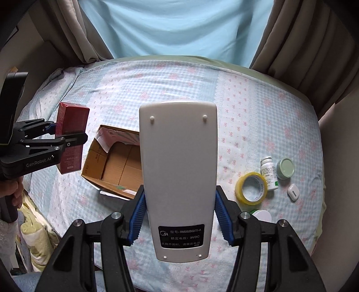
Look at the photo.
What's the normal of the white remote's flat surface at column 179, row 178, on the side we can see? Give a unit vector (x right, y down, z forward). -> (0.02, 0.02, -1.00)
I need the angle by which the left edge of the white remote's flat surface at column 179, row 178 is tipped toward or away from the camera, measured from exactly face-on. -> 1° toward
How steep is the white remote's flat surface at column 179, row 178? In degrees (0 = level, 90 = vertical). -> 24°
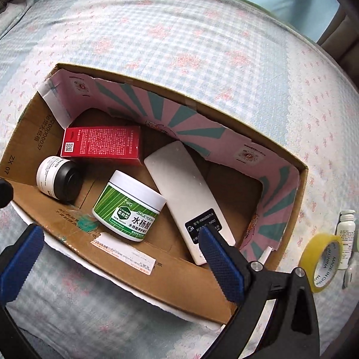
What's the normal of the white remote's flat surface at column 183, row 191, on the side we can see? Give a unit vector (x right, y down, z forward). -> (0.06, -0.18, -0.98)
